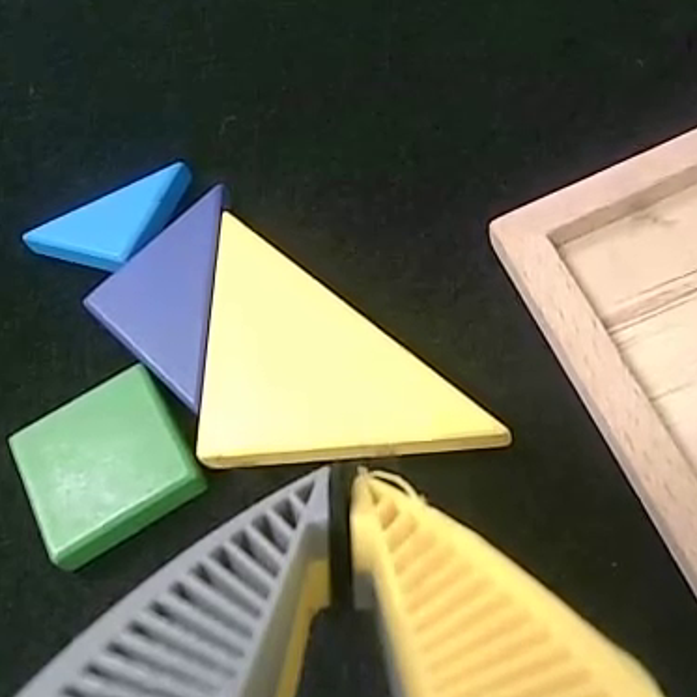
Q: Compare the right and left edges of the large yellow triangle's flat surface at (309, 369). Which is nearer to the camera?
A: Right
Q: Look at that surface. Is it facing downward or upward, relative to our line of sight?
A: Up
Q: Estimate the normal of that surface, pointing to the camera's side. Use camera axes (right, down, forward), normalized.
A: (-0.24, -0.45, -0.86)
